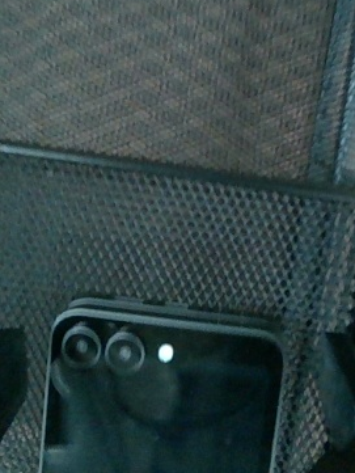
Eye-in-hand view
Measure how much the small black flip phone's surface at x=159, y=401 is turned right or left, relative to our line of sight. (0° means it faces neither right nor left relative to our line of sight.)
5 degrees left

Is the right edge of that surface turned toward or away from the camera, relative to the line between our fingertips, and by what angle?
1 degree away

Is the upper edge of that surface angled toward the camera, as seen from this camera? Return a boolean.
true

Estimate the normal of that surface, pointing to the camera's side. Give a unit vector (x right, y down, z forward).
(-0.04, 0.25, -0.97)

